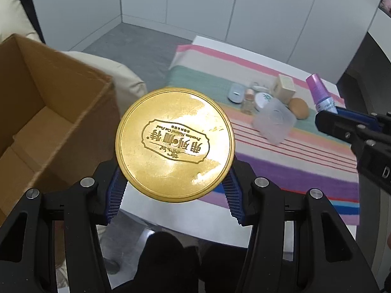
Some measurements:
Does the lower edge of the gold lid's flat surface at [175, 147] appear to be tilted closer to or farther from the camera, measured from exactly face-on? Closer
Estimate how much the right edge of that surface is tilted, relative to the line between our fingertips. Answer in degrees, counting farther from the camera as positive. 0
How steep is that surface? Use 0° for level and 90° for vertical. 15 deg
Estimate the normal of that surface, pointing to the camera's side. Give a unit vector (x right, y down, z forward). x=0.13, y=-0.21, z=-0.97
